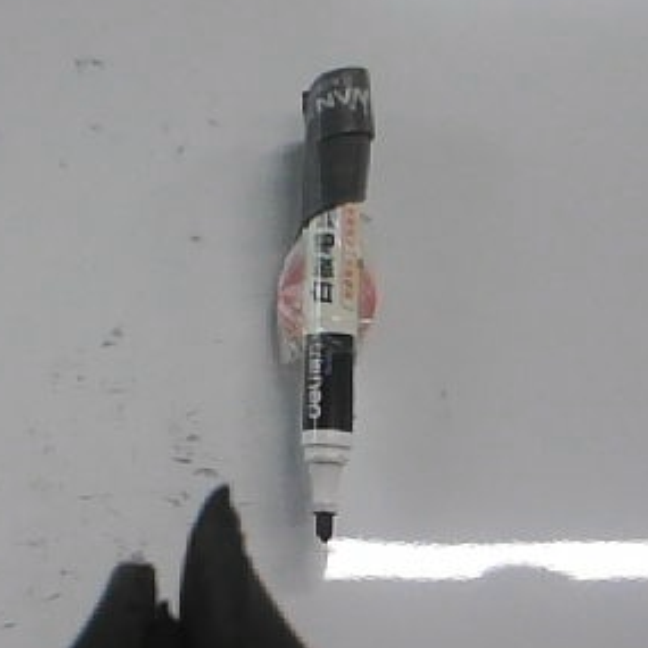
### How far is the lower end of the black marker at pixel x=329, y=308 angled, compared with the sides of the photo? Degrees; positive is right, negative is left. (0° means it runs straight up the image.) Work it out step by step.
Ends: lower x=320, y=539; upper x=339, y=69
Result: -2

